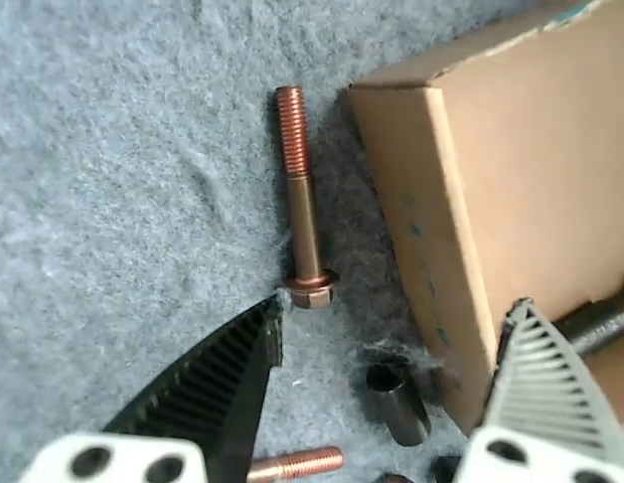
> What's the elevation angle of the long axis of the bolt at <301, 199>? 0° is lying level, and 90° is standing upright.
3 deg
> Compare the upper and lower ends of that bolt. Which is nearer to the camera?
the upper end
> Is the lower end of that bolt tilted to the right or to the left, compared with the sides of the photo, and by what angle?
6 deg to the right
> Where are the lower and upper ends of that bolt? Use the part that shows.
<313, 307> and <288, 86>
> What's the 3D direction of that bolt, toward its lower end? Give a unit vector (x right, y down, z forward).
x=0.10, y=0.95, z=0.28
